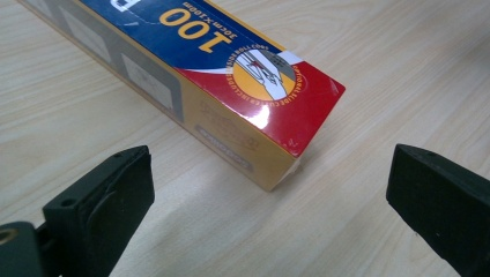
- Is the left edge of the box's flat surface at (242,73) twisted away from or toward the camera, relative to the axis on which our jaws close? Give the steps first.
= Normal (right, down, forward): [0.17, -0.40, -0.90]
Line between the fingertips: [1.00, 0.00, 0.00]
Result: Toward the camera
